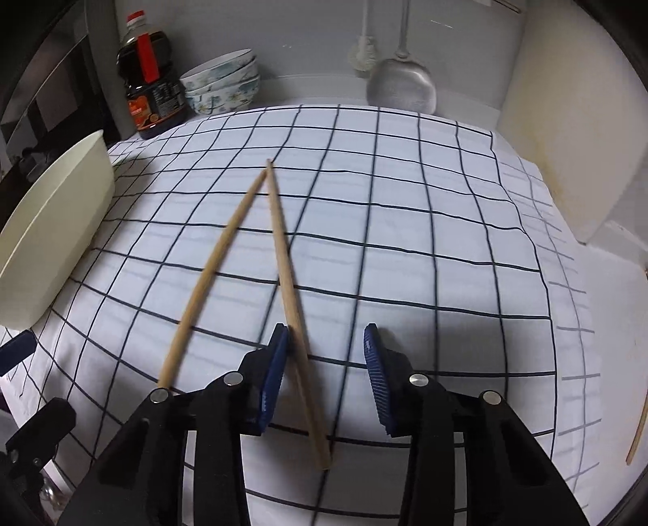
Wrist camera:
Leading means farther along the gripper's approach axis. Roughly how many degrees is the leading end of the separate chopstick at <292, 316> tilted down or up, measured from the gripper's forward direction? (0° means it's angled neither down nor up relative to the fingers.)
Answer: Up by 43°.
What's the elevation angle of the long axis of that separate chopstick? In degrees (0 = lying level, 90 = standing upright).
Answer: 0°.
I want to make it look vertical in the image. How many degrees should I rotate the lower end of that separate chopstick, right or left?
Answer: Turn it left by 10°.
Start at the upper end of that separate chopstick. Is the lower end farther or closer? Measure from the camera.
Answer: Closer.
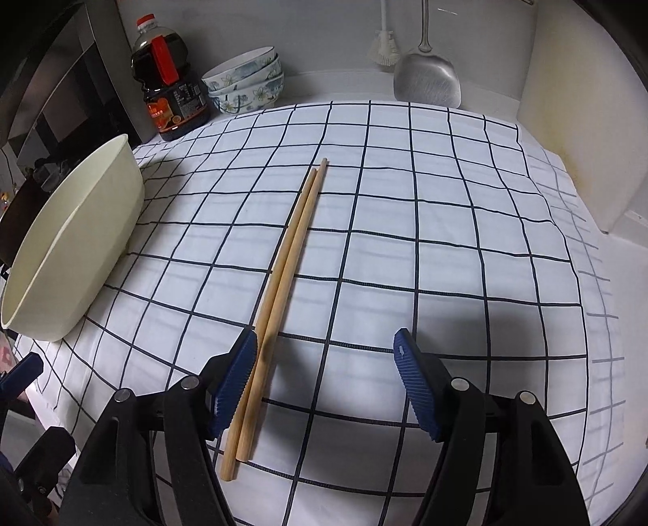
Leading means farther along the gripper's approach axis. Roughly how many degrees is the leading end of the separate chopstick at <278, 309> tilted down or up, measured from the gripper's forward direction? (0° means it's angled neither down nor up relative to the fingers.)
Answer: Up by 46°.
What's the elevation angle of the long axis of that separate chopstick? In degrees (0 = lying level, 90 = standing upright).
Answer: 0°.
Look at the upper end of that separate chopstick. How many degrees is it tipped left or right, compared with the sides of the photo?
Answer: Right by 16°.
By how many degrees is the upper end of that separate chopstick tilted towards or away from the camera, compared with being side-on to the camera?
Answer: Away by 29°.
